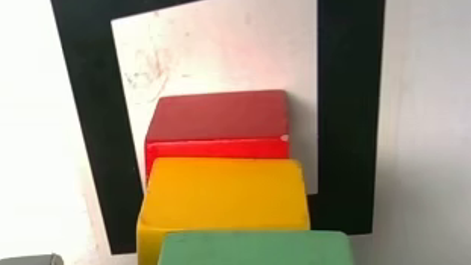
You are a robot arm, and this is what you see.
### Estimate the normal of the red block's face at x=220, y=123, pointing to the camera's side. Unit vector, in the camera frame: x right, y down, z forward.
[-0.01, -0.93, -0.37]

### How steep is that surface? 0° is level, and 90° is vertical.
90°

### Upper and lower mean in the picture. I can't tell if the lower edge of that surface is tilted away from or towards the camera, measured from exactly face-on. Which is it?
Towards the camera

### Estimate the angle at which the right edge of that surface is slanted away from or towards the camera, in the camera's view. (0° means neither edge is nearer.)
Towards the camera by 4°

